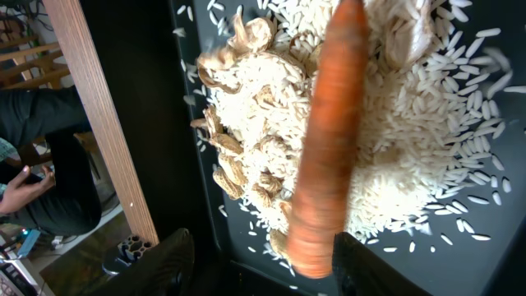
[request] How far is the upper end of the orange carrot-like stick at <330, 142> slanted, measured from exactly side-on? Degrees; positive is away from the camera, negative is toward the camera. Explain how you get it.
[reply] Ends: upper <355, 0>; lower <306, 276>
Axis, lower to upper (right, down, forward): (0.05, -0.90, -0.44)
Result: -30
